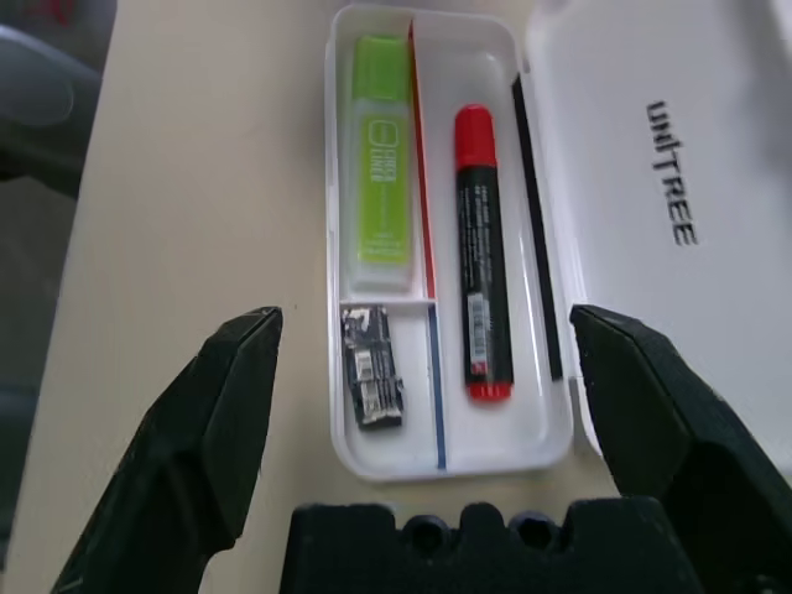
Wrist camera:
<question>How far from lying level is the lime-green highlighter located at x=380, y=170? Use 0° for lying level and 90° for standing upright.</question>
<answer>1°</answer>
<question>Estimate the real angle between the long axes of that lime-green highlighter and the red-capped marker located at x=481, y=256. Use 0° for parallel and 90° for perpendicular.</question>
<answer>1°</answer>
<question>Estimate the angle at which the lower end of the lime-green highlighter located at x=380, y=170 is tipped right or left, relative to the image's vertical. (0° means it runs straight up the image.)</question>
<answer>0°</answer>
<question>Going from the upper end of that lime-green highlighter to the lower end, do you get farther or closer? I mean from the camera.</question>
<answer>closer</answer>
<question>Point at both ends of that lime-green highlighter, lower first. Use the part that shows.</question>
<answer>x=380, y=290 and x=379, y=36</answer>
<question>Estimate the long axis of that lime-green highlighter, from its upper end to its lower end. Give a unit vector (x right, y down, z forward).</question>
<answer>[0.01, 0.97, -0.25]</answer>
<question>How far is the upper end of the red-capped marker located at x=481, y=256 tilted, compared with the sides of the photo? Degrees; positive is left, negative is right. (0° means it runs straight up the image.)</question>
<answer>3</answer>
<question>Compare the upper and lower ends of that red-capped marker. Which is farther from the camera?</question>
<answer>the upper end</answer>
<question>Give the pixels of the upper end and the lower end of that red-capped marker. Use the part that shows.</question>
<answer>x=473, y=105 and x=488, y=401</answer>
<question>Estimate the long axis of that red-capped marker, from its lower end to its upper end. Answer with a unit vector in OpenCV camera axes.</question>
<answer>[0.00, -0.97, 0.26]</answer>
